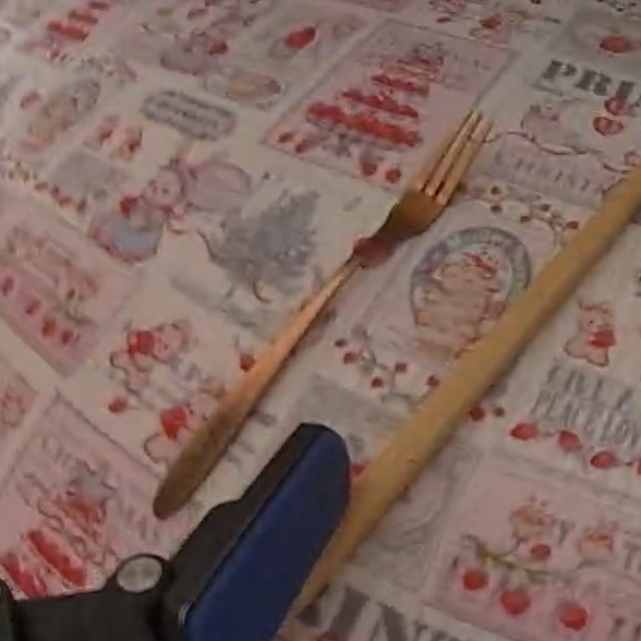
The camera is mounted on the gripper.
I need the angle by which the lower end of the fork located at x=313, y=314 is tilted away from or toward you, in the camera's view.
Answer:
toward by 19 deg
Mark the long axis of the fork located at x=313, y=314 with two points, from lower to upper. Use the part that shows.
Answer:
x=151, y=512 and x=493, y=126
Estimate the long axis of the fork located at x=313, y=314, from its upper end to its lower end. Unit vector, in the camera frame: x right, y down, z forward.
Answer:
(-0.65, 0.71, -0.29)
